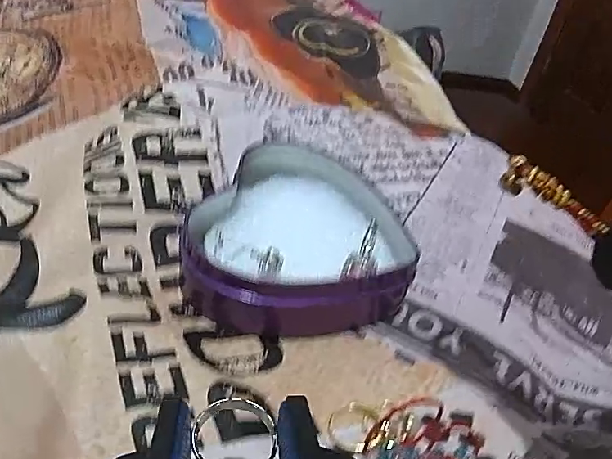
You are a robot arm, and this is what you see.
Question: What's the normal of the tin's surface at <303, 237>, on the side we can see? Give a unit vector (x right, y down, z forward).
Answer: x=0.09, y=-0.73, z=-0.68

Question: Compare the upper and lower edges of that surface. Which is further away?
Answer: Upper

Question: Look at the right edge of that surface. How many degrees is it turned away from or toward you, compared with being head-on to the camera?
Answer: 7 degrees away

